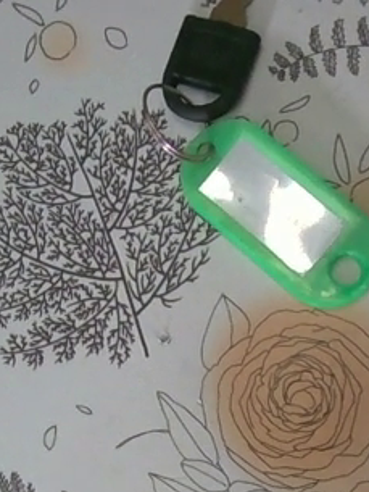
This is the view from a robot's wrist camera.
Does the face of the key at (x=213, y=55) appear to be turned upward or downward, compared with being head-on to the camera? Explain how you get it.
Normal (right, down, forward): (-0.24, -0.25, -0.94)
Result: upward
